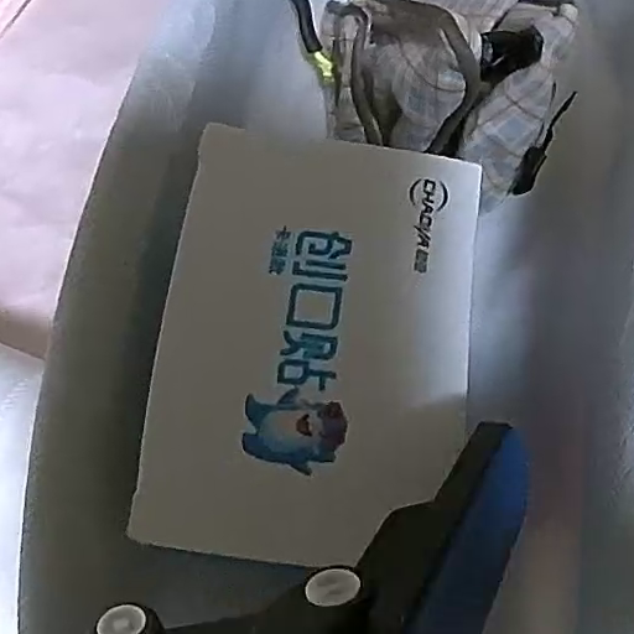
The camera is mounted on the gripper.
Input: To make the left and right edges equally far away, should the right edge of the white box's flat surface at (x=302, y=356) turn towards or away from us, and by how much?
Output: Turn it away from us by 7 deg
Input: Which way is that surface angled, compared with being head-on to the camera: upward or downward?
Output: Up
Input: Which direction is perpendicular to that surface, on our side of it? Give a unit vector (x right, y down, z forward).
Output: x=-0.10, y=-0.36, z=-0.93
